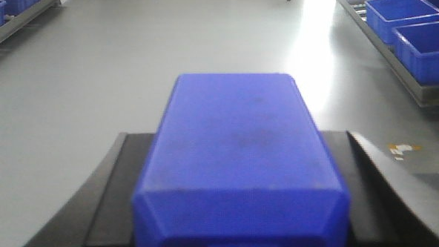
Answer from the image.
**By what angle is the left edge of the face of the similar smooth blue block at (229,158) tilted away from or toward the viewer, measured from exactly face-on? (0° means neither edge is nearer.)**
2 degrees away

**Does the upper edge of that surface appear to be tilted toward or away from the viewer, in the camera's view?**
away

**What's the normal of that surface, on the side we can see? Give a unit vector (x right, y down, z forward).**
(-0.04, -0.81, -0.58)

